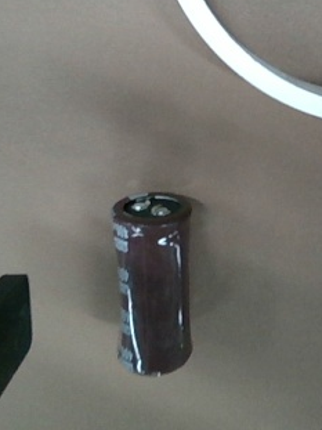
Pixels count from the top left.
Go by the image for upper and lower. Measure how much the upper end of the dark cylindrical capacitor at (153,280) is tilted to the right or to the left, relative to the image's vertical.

to the left by 1 deg

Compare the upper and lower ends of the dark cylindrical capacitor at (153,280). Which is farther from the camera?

the lower end

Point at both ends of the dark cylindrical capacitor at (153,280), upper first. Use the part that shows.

(150,193) and (155,374)

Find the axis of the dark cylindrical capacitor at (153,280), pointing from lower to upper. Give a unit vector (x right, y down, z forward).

(-0.03, -0.94, -0.34)

